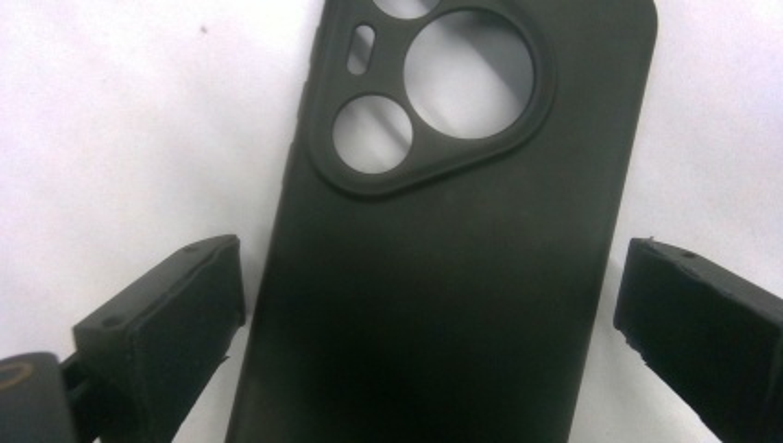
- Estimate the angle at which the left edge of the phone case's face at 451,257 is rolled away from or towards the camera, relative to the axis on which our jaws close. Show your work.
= Normal (right, down, forward): [0.00, 0.00, -1.00]
Line between the fingertips: [1.00, 0.01, 0.01]
Result: 0 degrees
